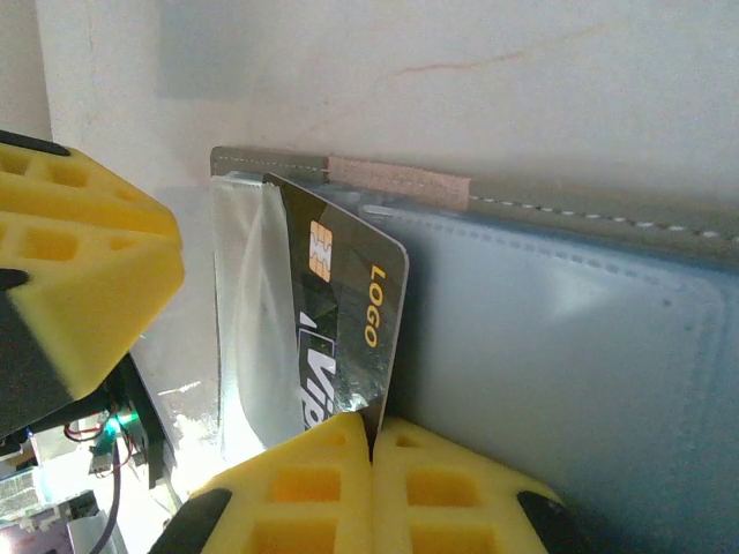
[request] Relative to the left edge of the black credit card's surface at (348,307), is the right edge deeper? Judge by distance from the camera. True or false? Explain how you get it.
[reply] Normal (right, down, forward): [-0.78, 0.16, -0.60]
Result: false
